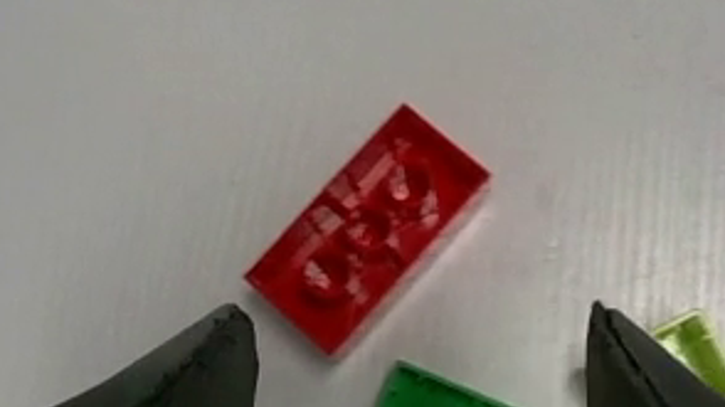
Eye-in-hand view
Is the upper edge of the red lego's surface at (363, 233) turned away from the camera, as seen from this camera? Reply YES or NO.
YES
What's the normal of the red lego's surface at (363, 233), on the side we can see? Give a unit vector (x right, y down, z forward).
(-0.10, -0.26, -0.96)
